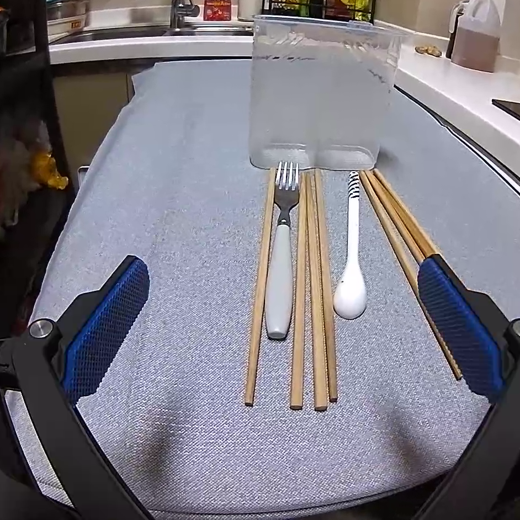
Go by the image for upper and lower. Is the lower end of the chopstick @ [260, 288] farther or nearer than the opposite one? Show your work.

Ends: lower [249, 406]; upper [272, 169]
Axis, upper to lower (right, down, forward): [-0.08, 0.70, -0.71]
Result: nearer

